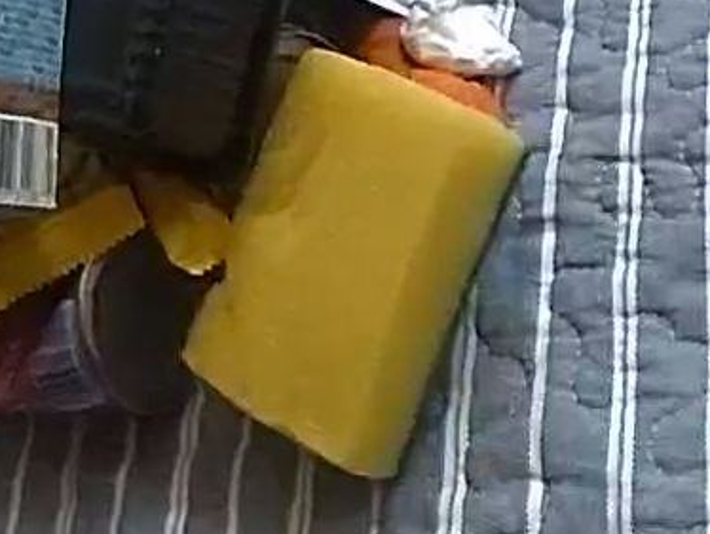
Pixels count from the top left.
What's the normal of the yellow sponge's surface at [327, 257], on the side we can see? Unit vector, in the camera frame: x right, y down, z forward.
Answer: [-0.56, -0.14, -0.81]
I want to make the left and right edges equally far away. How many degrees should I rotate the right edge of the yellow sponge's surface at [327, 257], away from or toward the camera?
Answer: Turn it 36° away from the camera.
